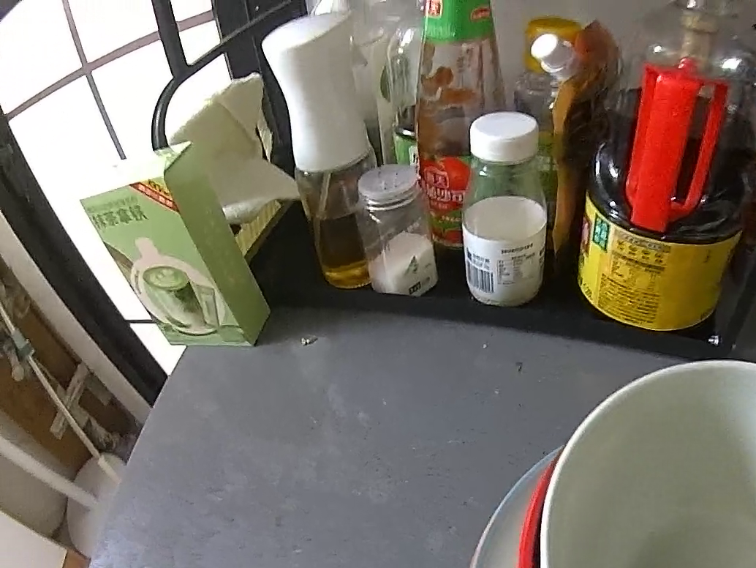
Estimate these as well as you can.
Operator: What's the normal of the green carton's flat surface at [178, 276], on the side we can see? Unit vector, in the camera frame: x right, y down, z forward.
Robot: x=-0.30, y=0.69, z=-0.66
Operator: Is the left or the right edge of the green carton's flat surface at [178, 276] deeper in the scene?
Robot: left
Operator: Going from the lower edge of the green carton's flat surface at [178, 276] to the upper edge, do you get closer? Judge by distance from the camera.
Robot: yes
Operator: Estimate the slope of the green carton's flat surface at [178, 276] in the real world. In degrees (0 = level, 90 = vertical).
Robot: 88 degrees
